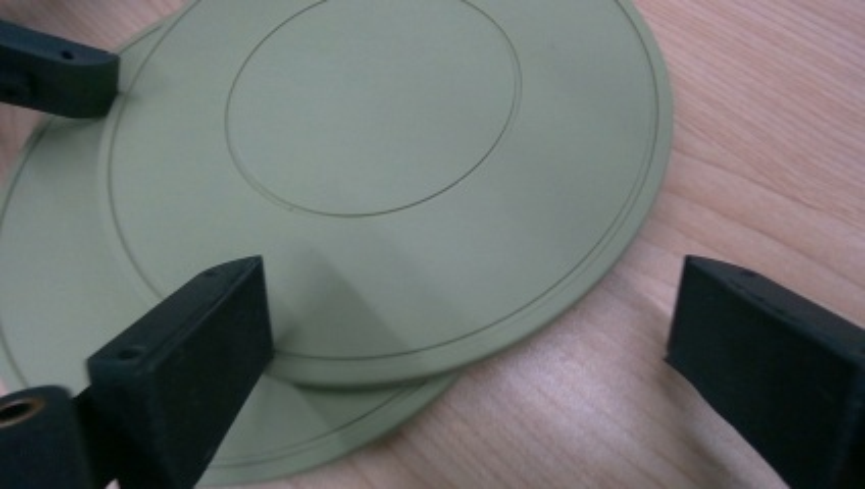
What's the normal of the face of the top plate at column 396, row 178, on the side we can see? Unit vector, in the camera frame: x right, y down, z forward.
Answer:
(-0.08, -0.36, -0.93)
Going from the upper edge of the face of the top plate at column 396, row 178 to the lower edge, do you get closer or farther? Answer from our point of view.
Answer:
closer
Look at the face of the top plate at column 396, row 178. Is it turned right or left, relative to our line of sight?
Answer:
left
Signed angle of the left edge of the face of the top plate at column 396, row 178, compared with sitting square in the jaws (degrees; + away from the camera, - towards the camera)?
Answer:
5
